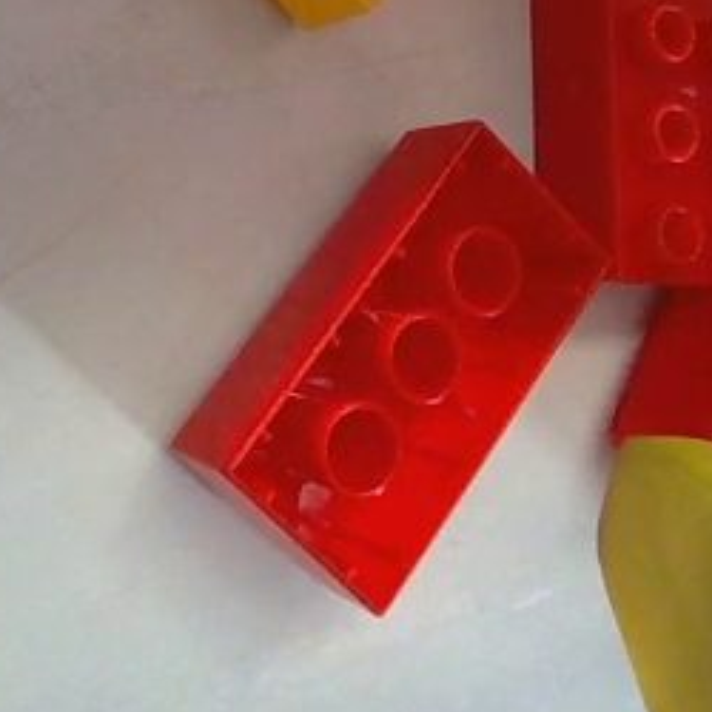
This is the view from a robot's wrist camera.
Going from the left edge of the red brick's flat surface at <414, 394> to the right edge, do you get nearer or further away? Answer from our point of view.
Further away
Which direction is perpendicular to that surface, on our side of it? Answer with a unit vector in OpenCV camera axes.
(0.46, 0.05, -0.89)
